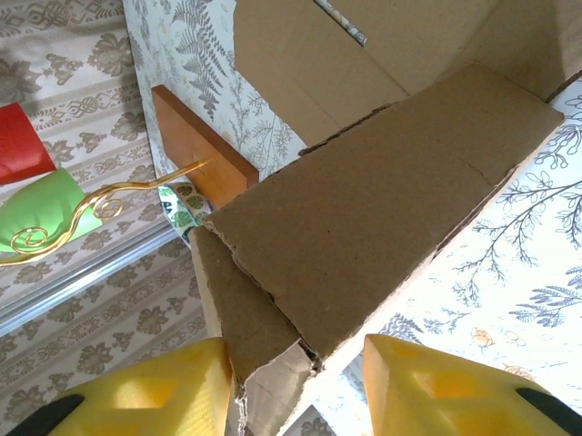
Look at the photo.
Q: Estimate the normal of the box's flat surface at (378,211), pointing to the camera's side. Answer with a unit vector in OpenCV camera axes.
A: [0.11, -0.58, -0.81]
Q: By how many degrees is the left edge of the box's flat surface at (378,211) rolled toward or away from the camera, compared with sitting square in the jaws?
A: toward by 7 degrees
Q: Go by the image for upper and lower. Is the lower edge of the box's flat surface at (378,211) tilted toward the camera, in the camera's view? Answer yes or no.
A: yes
